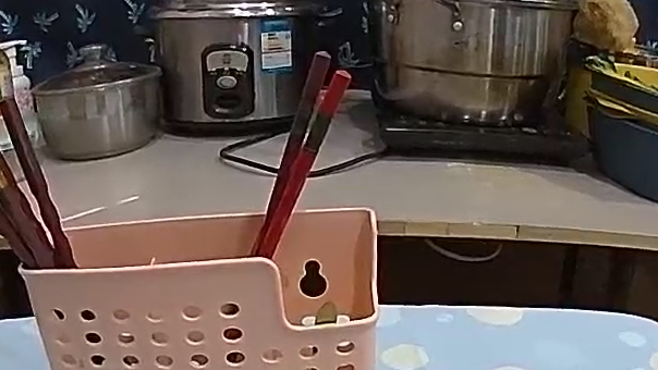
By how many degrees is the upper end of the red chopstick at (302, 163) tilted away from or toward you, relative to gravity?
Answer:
toward me by 4°
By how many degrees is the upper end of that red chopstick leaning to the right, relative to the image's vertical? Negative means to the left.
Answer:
23
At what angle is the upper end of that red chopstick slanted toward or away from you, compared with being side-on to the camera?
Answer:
toward me by 19°
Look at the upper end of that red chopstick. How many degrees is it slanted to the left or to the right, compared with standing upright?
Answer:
to the right by 24°
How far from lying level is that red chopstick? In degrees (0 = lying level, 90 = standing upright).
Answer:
66°
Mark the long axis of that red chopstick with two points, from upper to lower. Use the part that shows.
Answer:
(344, 69) and (262, 258)
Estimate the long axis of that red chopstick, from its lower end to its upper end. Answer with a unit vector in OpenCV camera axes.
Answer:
x=0.39, y=-0.86, z=-0.33
